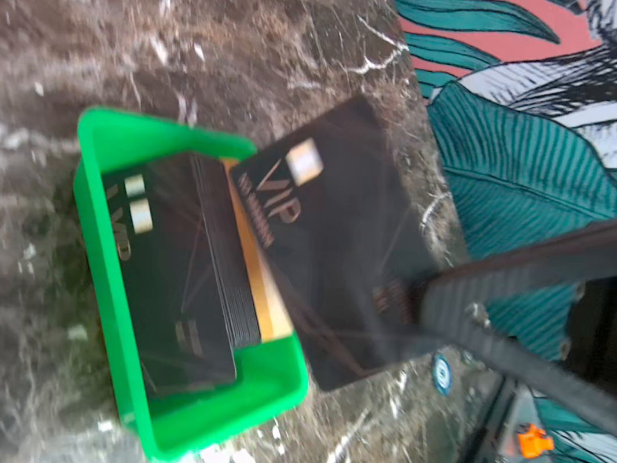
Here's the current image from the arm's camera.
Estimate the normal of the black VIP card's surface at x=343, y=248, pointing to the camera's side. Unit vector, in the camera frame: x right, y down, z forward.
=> (-0.08, -0.05, -1.00)
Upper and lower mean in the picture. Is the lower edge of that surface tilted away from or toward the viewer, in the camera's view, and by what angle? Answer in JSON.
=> {"direction": "toward", "degrees": 1}
